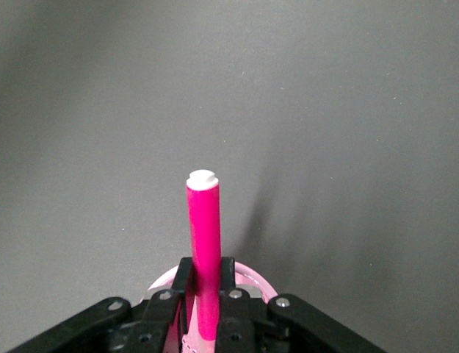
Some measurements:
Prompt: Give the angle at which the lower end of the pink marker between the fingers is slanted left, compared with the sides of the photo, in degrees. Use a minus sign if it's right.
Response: -3

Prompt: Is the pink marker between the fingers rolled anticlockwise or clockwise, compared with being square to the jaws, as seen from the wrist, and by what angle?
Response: 0°

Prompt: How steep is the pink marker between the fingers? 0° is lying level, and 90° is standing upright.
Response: 35°

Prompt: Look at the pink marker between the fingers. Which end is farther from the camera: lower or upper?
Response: The lower end

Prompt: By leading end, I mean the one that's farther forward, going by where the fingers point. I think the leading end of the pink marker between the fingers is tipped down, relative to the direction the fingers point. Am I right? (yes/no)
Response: Yes

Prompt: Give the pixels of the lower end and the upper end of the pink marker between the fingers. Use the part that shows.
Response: (210, 340) and (200, 170)

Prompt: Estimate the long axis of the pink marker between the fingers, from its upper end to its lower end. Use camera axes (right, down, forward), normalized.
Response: [0.02, 0.94, 0.34]

